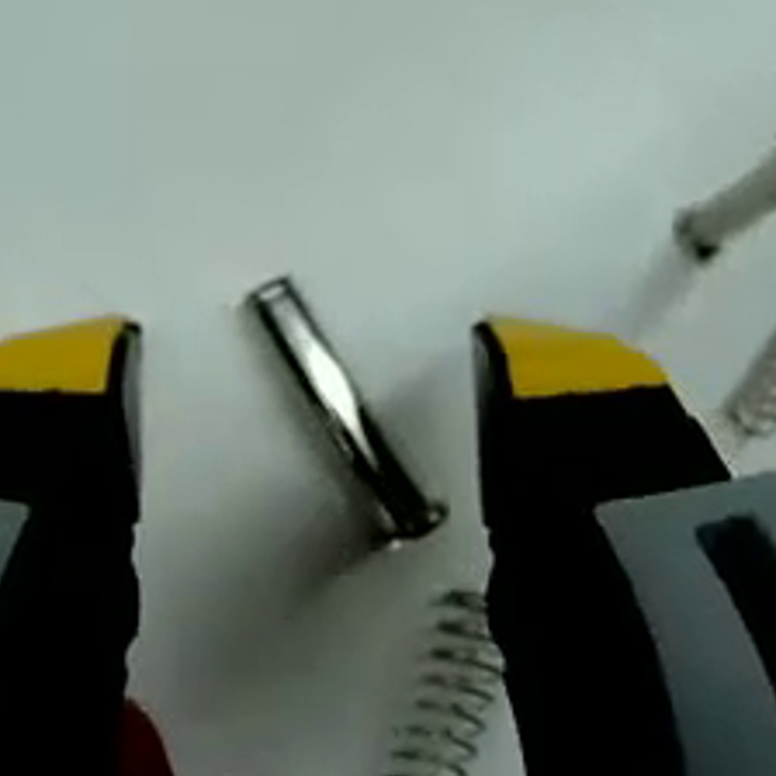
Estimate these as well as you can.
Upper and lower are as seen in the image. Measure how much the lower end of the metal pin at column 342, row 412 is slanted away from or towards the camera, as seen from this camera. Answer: 1° towards
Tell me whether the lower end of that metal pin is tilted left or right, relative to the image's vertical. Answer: right
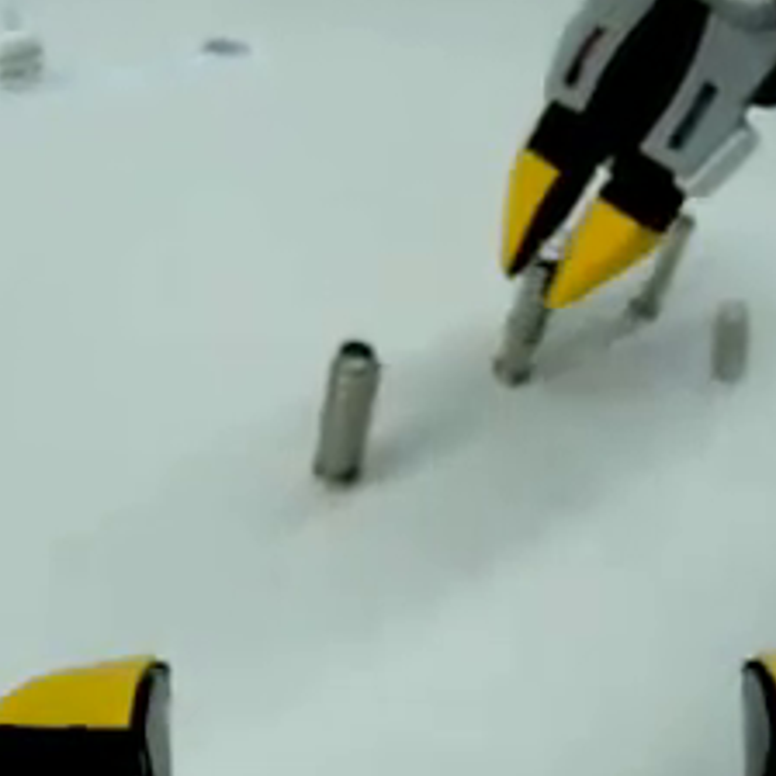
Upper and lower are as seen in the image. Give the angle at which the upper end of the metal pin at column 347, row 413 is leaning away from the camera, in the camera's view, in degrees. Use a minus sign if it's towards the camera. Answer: -46
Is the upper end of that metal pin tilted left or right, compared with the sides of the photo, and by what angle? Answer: 10° right
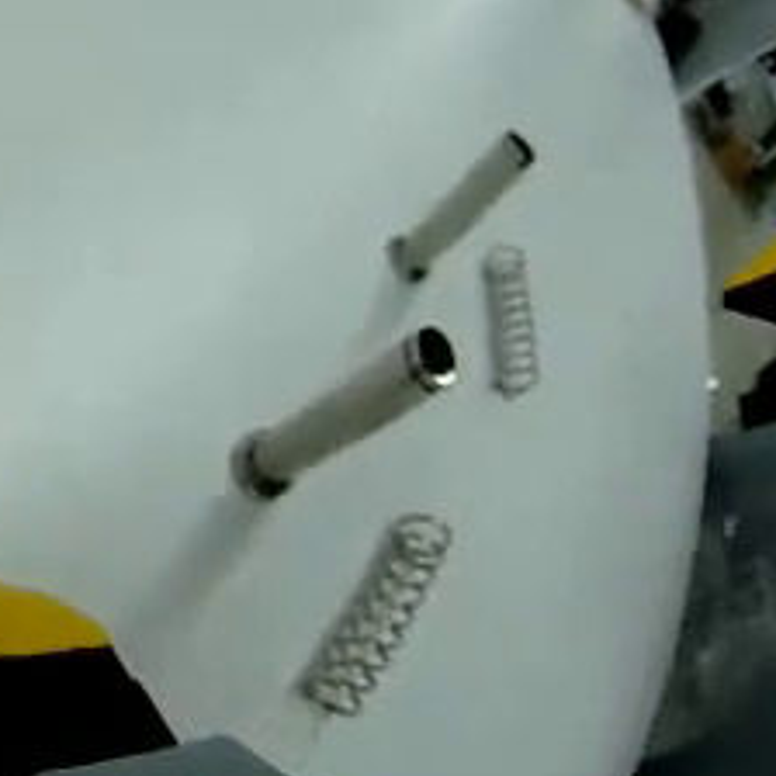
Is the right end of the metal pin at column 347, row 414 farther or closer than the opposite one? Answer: closer
